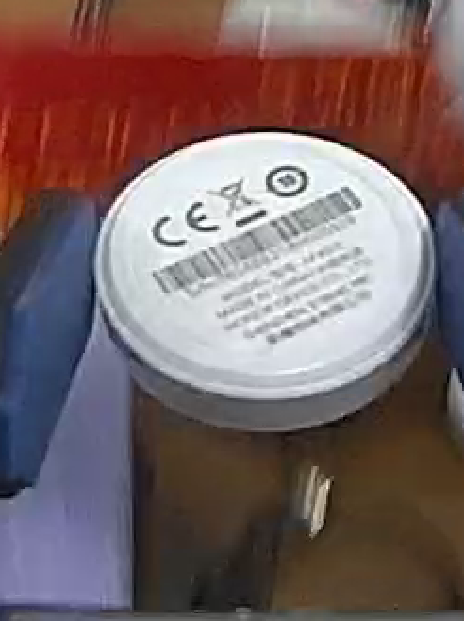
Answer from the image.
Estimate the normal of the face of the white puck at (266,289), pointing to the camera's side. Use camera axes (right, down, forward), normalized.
x=-0.06, y=-0.55, z=-0.83
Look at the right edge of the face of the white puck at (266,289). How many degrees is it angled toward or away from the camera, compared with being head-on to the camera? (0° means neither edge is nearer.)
Toward by 3°
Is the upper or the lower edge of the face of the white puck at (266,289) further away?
Upper
